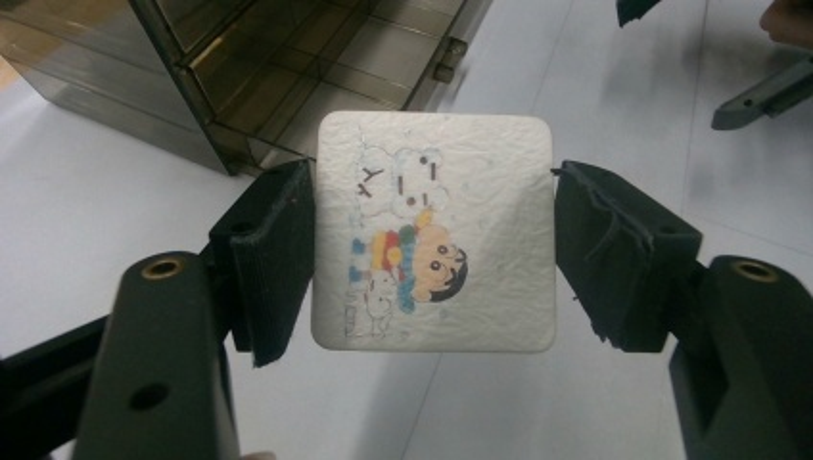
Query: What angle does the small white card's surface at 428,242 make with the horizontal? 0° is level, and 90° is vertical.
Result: 23°
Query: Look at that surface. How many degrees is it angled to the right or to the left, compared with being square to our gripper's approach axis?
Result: Right by 1°
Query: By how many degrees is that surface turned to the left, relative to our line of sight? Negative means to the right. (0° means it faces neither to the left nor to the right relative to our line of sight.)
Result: -4
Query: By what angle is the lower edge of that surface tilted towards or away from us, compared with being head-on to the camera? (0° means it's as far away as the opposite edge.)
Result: Towards by 5°
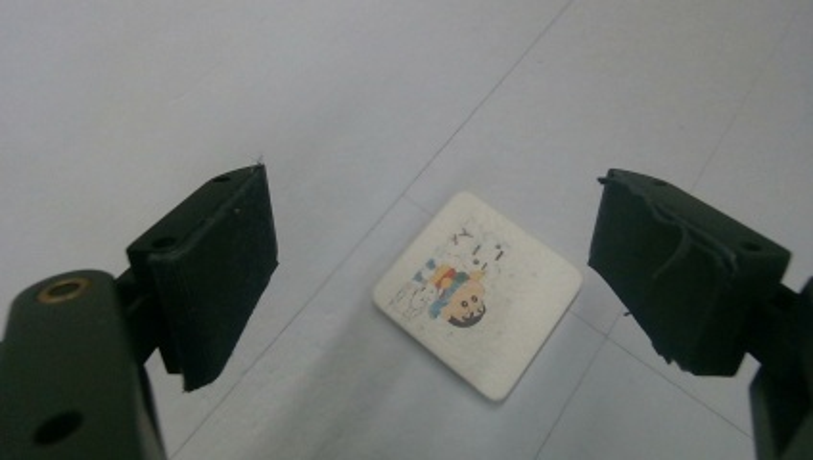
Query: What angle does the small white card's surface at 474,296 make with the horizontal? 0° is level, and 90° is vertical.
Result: 2°
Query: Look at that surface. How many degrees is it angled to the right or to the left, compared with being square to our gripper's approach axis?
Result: Left by 2°
